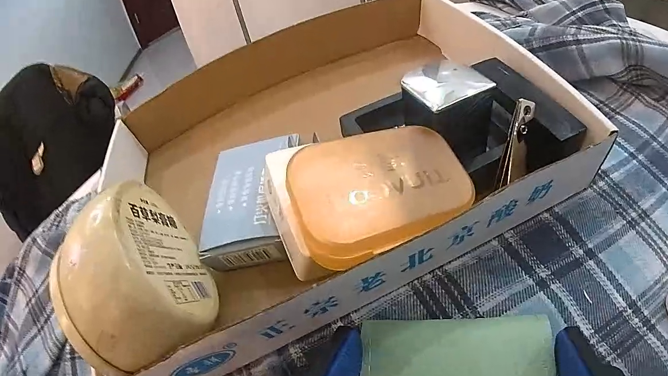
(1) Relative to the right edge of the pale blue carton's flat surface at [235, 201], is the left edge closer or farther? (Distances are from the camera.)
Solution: Farther.
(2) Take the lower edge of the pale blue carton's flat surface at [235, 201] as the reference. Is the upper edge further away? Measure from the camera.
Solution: Yes.
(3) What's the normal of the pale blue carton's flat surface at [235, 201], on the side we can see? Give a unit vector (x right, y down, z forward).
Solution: [-0.25, -0.64, -0.73]
